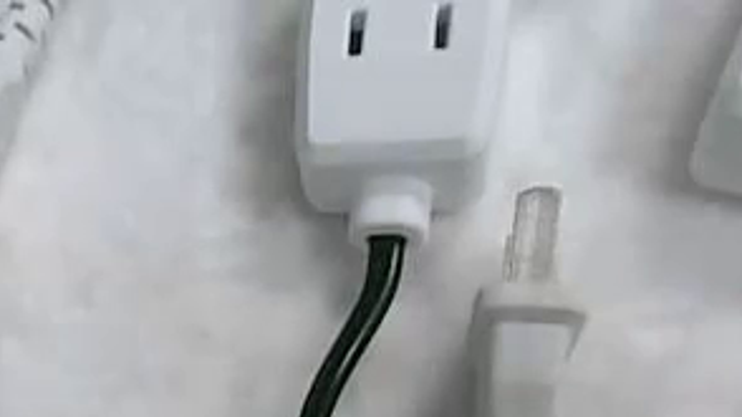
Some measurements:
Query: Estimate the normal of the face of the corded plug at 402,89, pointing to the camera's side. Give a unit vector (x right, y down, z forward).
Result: x=-0.06, y=-0.40, z=-0.91
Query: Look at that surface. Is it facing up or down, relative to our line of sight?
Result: Up
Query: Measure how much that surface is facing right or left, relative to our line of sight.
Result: Left by 3 degrees
